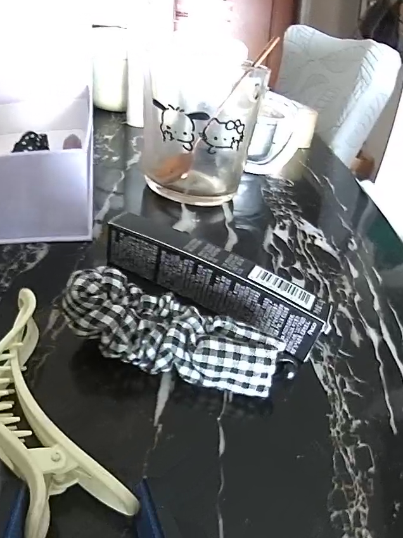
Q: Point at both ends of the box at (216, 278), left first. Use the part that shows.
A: (104, 234) and (324, 330)
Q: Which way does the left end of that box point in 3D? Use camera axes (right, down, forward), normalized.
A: x=-0.89, y=-0.36, z=0.26
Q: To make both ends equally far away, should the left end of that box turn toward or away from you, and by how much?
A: Turn it toward me by 14°.
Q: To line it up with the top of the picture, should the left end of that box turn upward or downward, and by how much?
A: Turn it downward by 24°.
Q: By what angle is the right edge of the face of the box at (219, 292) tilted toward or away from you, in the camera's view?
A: Toward me by 25°.
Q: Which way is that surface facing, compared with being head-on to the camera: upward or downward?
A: Downward.
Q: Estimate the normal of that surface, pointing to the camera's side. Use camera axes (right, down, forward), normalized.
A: x=-0.42, y=0.40, z=-0.82
